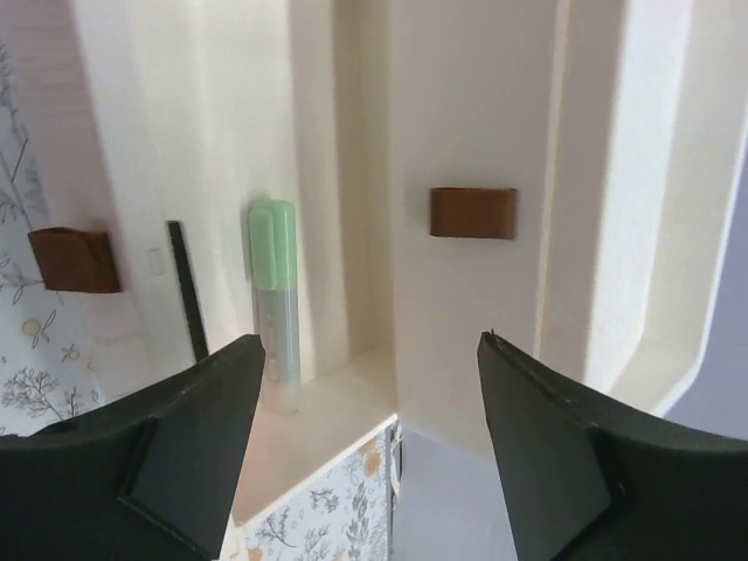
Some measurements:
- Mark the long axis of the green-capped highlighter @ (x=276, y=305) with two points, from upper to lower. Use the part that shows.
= (x=263, y=199) and (x=288, y=411)
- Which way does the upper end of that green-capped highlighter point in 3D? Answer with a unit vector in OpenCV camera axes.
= [-0.03, -0.94, -0.34]
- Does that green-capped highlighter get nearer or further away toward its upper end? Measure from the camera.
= Nearer
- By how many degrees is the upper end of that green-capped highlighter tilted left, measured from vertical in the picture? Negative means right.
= 7
